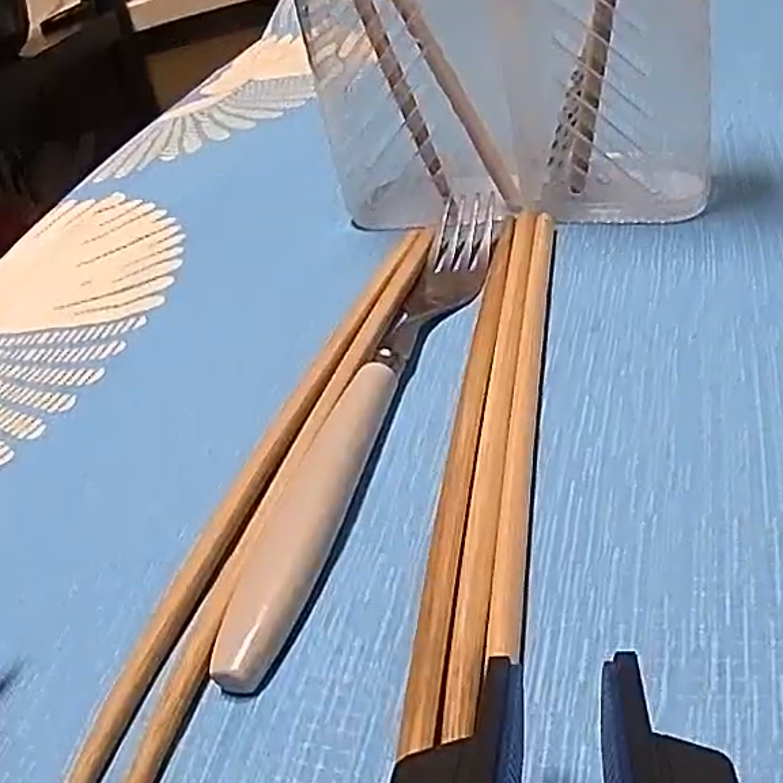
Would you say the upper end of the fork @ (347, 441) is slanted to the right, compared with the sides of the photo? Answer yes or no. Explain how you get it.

Ends: upper (489, 201); lower (218, 687)
Result: Yes.

